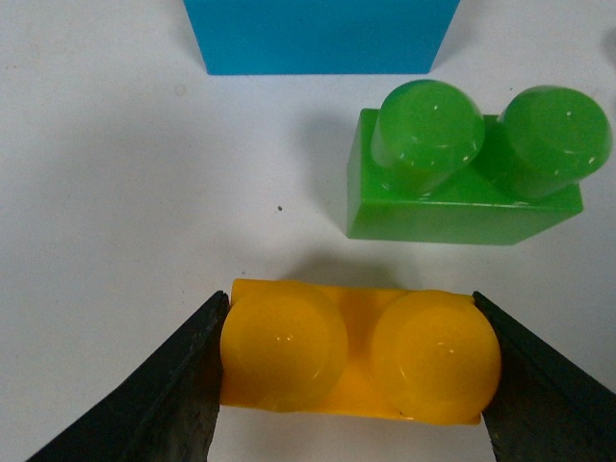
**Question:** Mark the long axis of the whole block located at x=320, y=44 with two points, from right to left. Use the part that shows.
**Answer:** x=453, y=43 and x=190, y=46

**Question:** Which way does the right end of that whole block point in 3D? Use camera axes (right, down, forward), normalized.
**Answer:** [1.00, 0.00, -0.02]

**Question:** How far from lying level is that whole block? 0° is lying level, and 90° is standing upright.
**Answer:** 2°.

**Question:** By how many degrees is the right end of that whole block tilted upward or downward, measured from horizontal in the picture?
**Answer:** 1° up.

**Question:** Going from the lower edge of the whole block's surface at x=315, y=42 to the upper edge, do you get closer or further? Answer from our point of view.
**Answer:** Closer.

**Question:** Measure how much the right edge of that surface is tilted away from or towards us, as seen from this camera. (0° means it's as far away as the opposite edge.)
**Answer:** 1° away.

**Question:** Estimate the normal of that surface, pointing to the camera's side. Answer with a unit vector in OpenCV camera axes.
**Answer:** [0.00, 0.96, -0.28]

